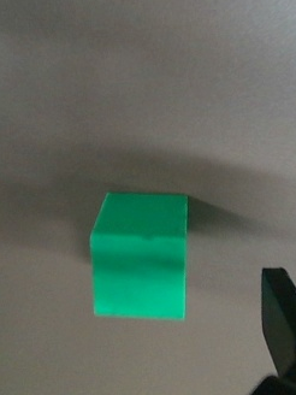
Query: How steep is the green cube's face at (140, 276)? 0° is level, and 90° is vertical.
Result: 4°
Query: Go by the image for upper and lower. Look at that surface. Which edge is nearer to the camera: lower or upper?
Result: Upper
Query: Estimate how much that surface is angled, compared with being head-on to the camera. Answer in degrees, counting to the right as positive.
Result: -9
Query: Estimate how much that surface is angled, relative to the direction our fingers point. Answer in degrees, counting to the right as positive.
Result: -7
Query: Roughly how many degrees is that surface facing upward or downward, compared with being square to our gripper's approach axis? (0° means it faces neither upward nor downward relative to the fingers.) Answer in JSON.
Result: {"direction": "down", "degrees": 6}
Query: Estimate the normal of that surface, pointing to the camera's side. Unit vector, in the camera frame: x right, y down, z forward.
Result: [-0.12, 0.39, -0.91]
